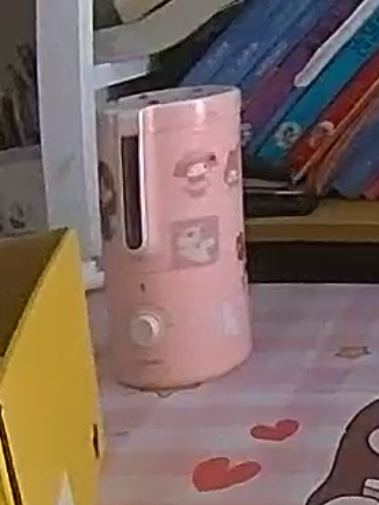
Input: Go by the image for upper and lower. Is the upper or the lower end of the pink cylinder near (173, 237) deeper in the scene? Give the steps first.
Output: Ends: upper (171, 89); lower (182, 387)
Axis, lower to upper (right, down, forward): x=-0.08, y=-0.97, z=-0.24
Result: The lower end.
